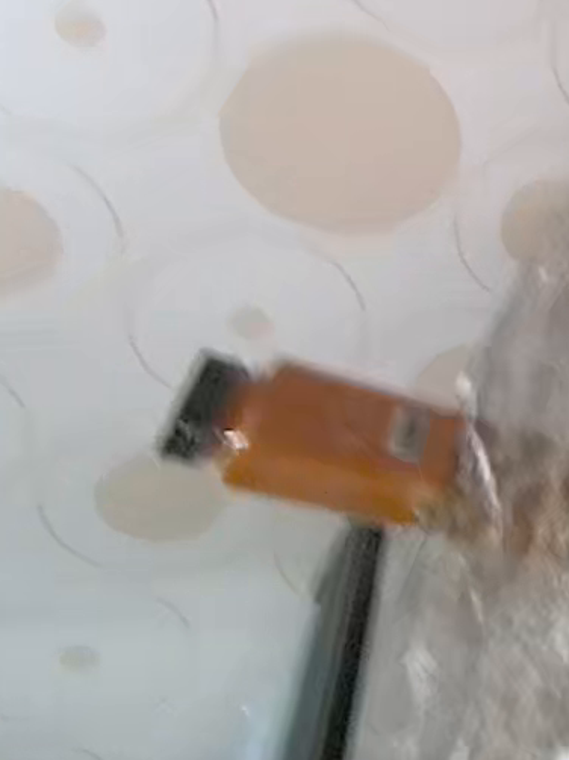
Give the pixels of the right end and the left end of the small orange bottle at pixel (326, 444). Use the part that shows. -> (458, 485) and (179, 398)
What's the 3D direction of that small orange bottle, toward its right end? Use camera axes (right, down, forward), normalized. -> (0.92, 0.39, 0.06)
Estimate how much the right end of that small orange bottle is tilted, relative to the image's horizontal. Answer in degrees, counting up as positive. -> -17
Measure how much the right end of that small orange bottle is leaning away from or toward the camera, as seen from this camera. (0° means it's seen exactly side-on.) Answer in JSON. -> {"direction": "away", "degrees": 6}
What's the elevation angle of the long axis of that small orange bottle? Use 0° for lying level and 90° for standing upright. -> 88°.
